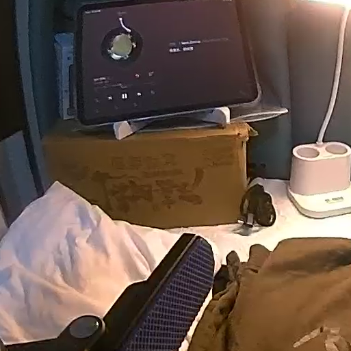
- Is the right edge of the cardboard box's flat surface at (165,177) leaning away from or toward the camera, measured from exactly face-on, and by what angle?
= toward by 2°
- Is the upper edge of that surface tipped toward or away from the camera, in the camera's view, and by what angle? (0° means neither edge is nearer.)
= toward by 26°
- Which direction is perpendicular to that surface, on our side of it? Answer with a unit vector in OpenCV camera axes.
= [-0.01, 0.43, -0.90]
